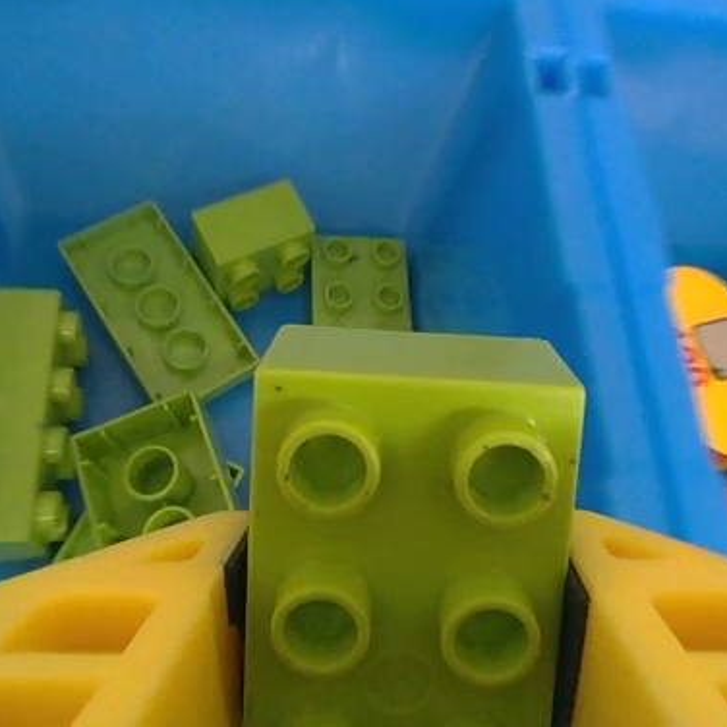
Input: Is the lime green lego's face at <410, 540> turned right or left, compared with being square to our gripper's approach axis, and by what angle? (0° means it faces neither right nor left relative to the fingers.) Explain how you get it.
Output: Normal (right, down, forward): x=-0.03, y=0.27, z=-0.96
Fingers: x=0.04, y=-0.55, z=0.84
Result: right by 2 degrees
